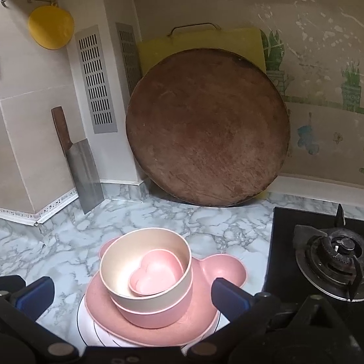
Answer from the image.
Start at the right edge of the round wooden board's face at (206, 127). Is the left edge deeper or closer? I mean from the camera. deeper
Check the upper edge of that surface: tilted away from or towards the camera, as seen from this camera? towards
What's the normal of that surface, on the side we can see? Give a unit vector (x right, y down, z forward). x=-0.24, y=0.45, z=-0.86
